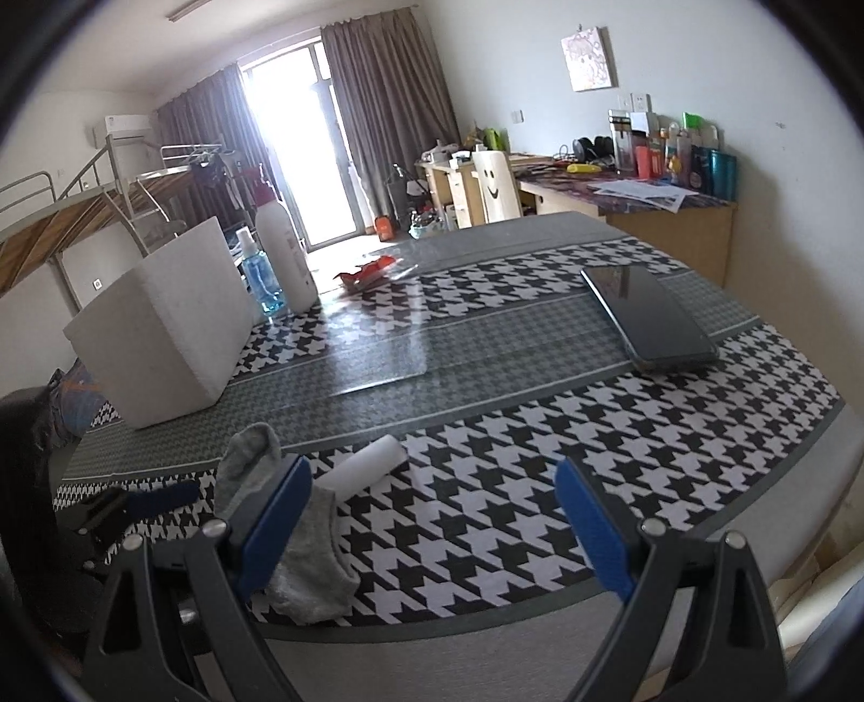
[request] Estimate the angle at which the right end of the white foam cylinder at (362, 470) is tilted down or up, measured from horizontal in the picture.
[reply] 33 degrees up
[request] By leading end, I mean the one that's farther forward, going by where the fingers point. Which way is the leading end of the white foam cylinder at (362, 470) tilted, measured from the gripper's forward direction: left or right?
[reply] Right
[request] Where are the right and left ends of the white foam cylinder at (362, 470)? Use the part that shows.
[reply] (401, 444) and (323, 494)
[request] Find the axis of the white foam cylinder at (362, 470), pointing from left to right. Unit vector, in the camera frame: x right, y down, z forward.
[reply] [0.81, -0.51, 0.28]
